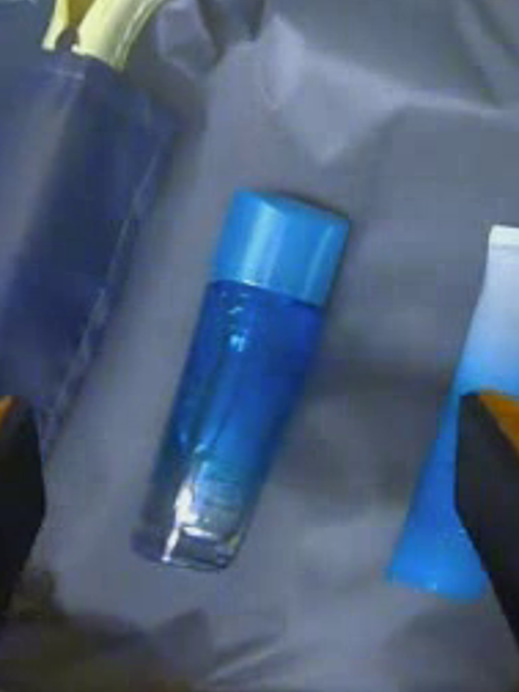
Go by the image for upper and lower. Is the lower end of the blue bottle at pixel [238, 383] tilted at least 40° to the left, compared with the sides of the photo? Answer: no
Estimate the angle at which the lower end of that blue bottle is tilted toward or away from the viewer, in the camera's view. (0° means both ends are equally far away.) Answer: away from the viewer by 7°
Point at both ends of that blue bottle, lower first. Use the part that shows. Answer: [176, 567] and [296, 197]
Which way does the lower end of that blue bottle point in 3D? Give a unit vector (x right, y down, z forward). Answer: (-0.26, 0.96, 0.05)
